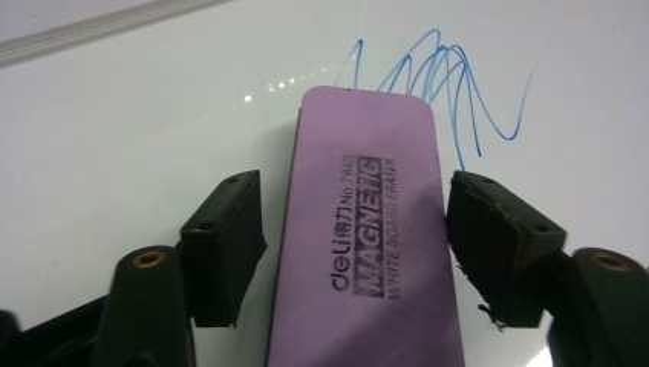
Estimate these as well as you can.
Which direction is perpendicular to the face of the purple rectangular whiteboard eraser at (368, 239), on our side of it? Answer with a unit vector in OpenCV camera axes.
x=0.07, y=-0.49, z=-0.87

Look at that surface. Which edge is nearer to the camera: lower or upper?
Lower

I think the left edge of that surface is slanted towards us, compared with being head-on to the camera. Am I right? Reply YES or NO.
YES

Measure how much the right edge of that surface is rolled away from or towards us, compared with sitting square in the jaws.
4 deg away

